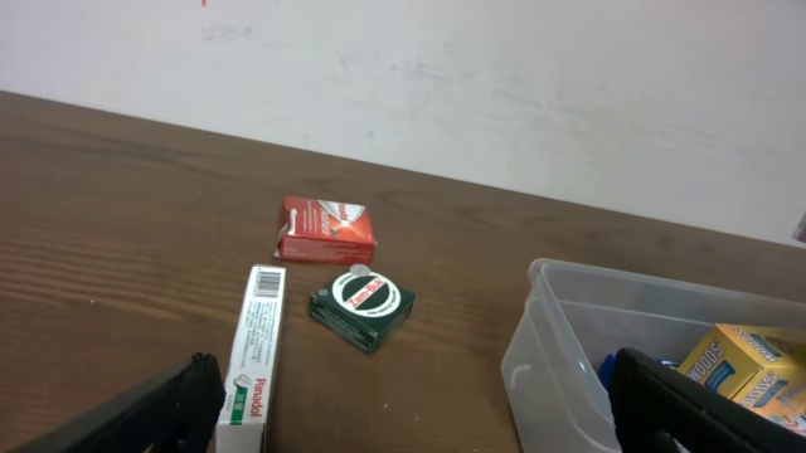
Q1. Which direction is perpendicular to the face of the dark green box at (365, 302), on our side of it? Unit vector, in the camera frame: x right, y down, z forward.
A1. (0.22, -0.82, -0.54)

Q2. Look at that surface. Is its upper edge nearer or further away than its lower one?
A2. Further away

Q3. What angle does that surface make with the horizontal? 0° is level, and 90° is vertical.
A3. 2 deg

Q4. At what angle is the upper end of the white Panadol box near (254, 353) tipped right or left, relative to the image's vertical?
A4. 9 deg right

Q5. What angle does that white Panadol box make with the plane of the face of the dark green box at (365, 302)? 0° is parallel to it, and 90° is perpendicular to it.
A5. 2 deg

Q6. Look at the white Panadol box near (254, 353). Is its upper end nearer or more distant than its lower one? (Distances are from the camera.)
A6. More distant

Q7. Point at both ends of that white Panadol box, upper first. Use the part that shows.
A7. (267, 265) and (238, 452)

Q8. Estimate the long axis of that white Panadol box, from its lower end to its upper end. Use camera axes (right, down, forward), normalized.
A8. (-0.17, -0.54, 0.82)

